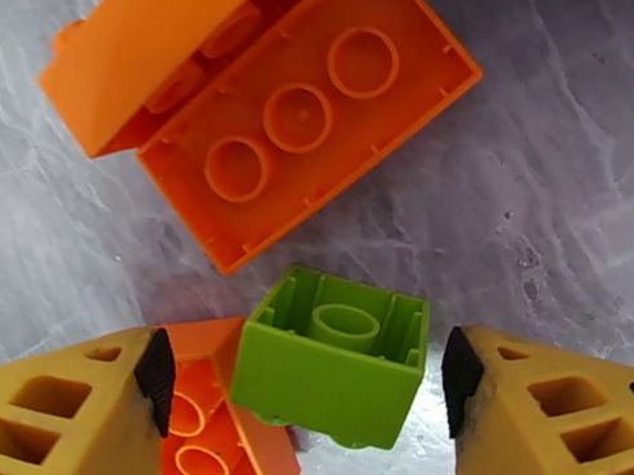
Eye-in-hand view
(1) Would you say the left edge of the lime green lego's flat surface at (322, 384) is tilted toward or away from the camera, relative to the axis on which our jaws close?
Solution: away
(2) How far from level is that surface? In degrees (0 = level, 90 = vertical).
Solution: 0°
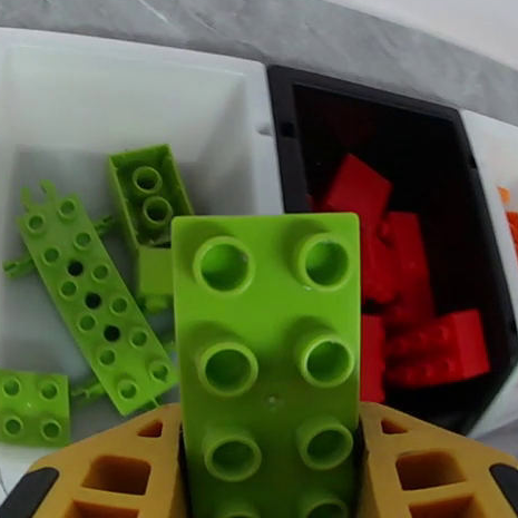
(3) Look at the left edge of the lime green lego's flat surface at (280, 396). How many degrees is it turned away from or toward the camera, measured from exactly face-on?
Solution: 8° toward
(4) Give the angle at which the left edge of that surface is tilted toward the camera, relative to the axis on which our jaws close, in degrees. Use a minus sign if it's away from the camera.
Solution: 6
